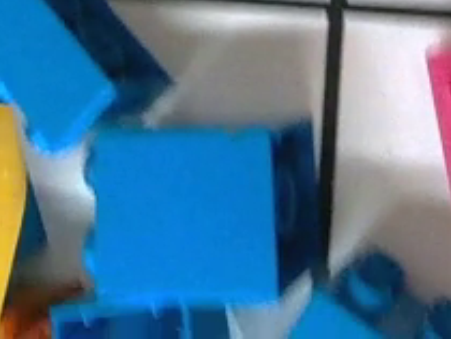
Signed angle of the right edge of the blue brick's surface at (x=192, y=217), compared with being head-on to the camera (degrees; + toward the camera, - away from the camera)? 23
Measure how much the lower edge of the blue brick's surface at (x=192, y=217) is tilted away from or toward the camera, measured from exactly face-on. 10° away from the camera.
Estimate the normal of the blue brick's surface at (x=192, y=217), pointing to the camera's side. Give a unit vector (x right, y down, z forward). x=-0.35, y=0.12, z=-0.93
